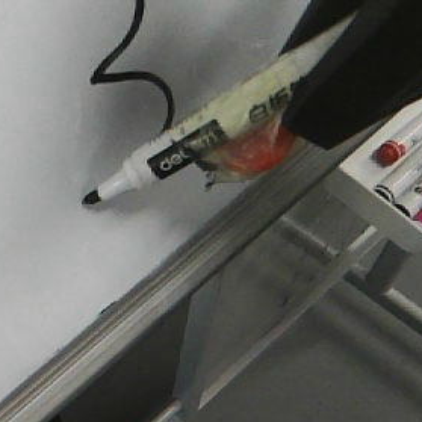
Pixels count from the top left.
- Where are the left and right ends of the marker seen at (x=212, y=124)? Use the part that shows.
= (x=87, y=207) and (x=357, y=29)
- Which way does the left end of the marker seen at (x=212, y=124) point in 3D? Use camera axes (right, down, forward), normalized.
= (-0.82, 0.47, 0.34)
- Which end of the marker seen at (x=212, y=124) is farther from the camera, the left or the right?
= Left.
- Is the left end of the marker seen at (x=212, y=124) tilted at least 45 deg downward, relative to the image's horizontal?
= No.
